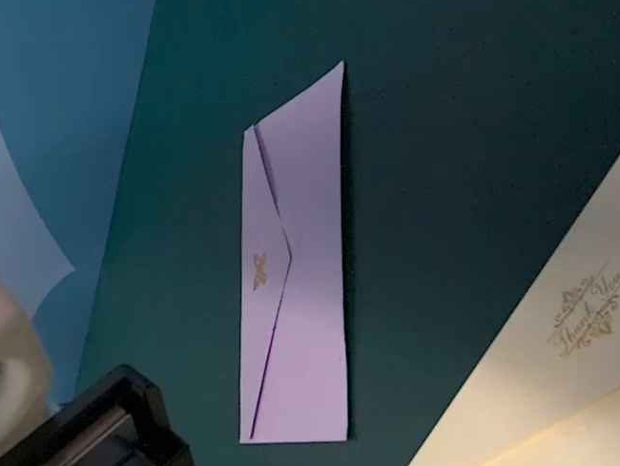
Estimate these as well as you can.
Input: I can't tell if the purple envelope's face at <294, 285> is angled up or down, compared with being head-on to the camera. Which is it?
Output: Up.
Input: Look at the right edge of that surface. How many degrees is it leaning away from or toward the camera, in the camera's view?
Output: Toward by 53°.
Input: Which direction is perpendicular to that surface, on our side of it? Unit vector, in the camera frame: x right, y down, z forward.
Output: (-0.78, -0.21, -0.59)
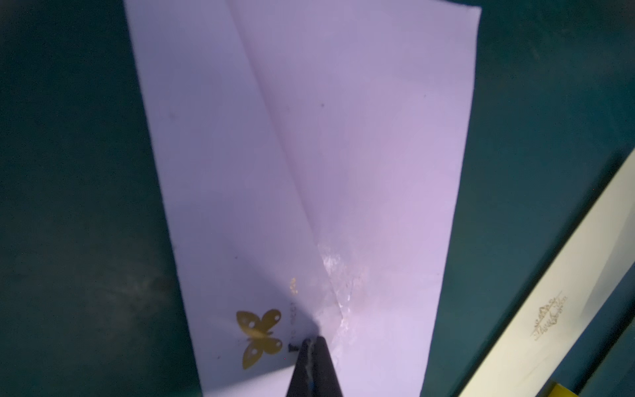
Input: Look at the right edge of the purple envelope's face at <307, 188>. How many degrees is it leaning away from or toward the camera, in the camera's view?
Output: Away by 17°.
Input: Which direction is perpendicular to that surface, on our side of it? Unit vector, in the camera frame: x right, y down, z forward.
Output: (0.34, 0.20, -0.92)
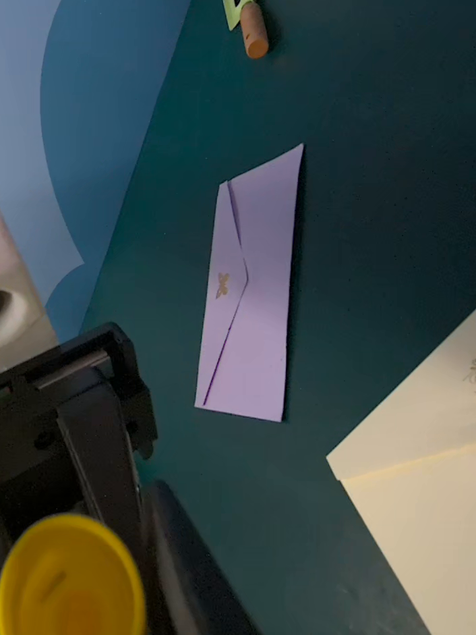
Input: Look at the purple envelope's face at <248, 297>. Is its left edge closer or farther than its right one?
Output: Farther.
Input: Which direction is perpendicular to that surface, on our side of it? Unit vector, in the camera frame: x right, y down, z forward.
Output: (-0.75, -0.24, -0.61)
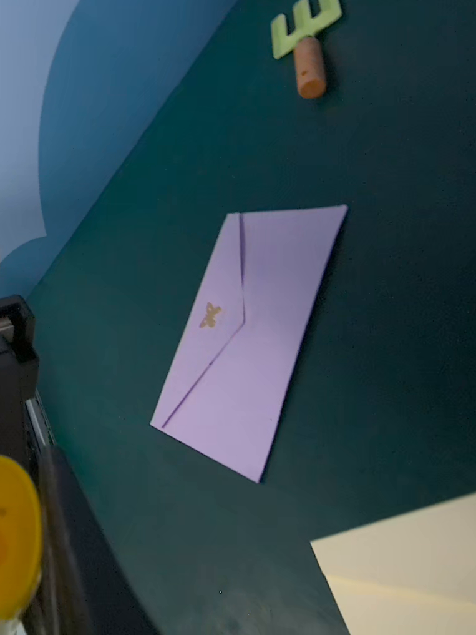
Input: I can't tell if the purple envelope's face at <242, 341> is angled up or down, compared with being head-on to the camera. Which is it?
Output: Up.
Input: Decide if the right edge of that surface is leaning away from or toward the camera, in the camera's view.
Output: Toward.
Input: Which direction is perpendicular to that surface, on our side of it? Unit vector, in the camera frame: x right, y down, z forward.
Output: (-0.53, -0.44, -0.73)
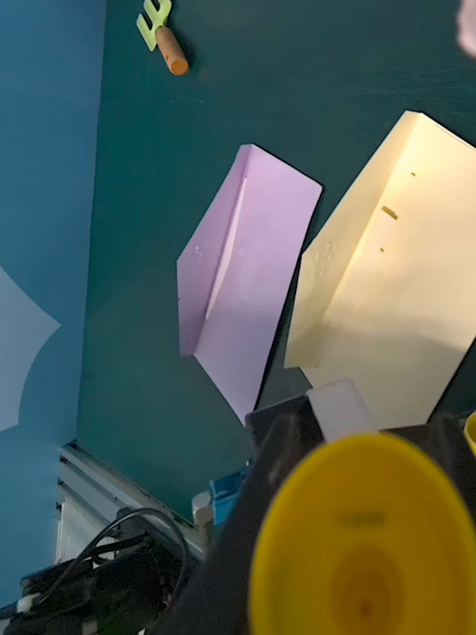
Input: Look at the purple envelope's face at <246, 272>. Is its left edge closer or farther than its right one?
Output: Farther.
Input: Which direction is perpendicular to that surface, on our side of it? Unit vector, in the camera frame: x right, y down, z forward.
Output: (-0.81, 0.06, -0.59)
